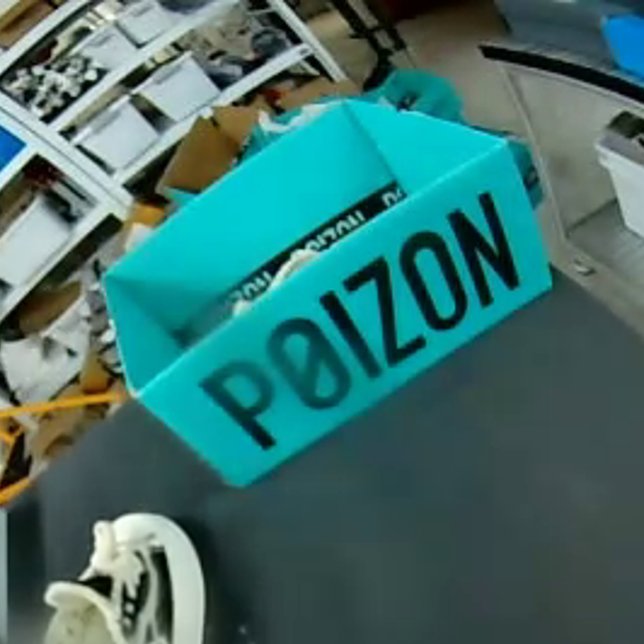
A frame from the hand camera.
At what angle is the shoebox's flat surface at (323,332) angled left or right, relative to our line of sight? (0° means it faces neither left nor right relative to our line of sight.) 24° right
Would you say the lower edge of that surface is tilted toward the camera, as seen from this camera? no
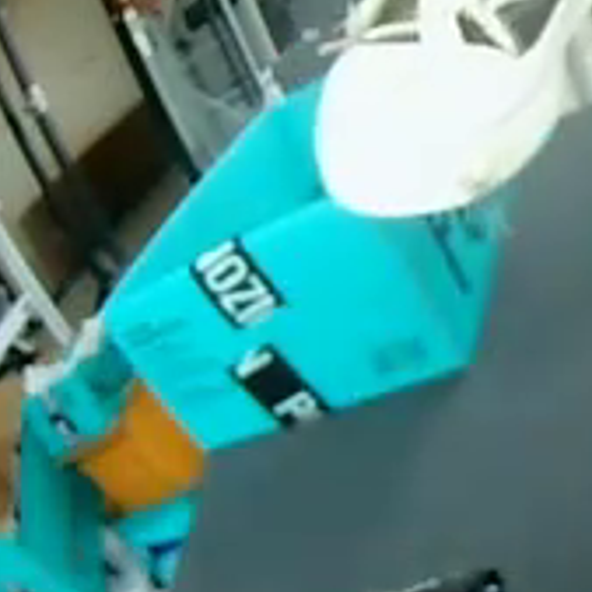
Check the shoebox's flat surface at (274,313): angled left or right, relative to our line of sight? left
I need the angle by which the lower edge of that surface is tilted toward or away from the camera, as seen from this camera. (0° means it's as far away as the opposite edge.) 40° away
